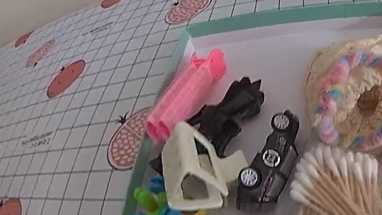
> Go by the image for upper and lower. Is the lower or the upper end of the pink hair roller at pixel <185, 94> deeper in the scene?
upper
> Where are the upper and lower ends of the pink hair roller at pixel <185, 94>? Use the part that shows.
<224, 52> and <148, 137>
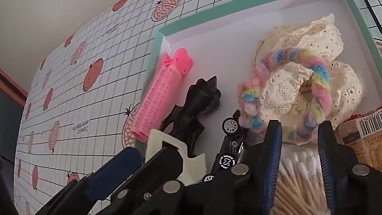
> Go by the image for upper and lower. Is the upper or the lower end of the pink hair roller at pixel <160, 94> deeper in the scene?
upper
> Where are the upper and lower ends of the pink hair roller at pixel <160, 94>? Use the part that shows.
<185, 49> and <139, 140>
